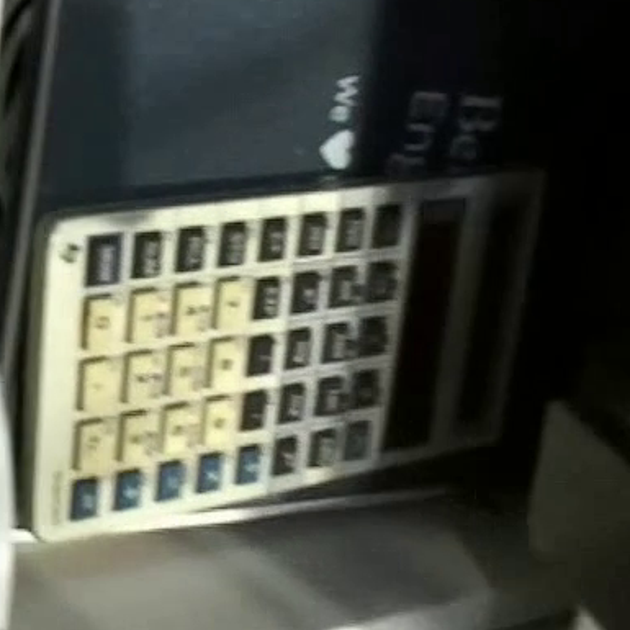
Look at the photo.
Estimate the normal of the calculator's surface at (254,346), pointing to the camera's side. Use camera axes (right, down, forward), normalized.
x=0.66, y=0.31, z=-0.69
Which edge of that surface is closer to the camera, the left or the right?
Left.
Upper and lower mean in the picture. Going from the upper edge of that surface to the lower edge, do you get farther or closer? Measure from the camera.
Farther.
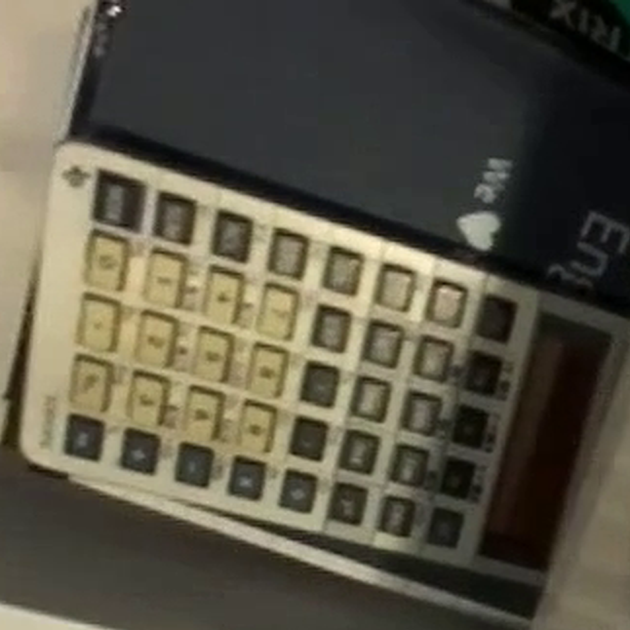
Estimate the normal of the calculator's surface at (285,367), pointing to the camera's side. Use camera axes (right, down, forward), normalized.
x=-0.11, y=0.28, z=-0.95
